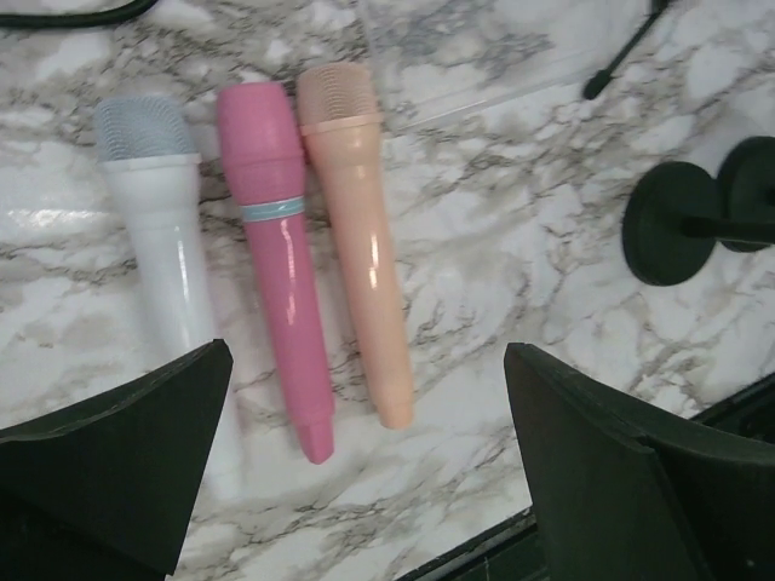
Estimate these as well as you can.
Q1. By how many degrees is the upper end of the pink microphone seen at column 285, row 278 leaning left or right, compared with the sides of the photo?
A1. Left by 12 degrees.

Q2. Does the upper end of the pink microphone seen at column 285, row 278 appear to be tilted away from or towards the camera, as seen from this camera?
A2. Towards.

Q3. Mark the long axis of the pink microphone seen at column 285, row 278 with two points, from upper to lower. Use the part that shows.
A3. column 244, row 84 and column 324, row 462

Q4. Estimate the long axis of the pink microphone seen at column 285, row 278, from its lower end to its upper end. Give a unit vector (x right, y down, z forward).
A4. [-0.13, -0.94, -0.33]

